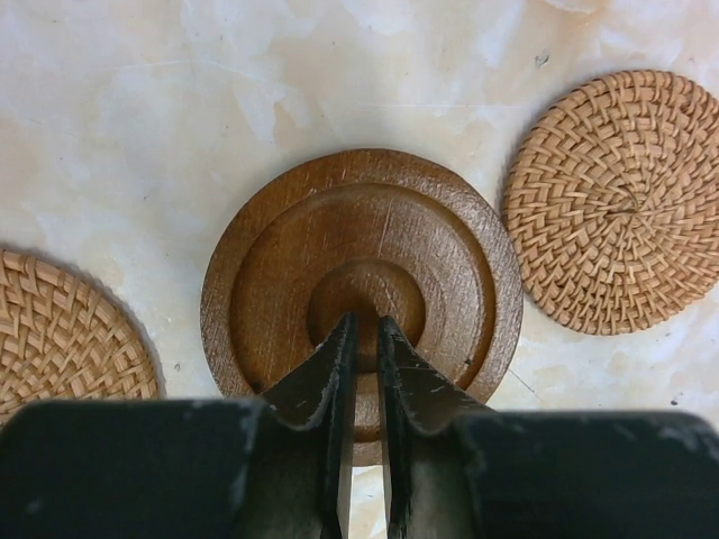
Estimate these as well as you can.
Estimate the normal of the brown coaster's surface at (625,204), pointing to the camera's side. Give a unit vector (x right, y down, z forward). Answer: (0.14, 0.19, -0.97)
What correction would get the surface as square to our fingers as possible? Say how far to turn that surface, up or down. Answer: turn it 39 degrees down
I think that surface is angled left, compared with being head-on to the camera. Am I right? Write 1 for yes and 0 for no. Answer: 0
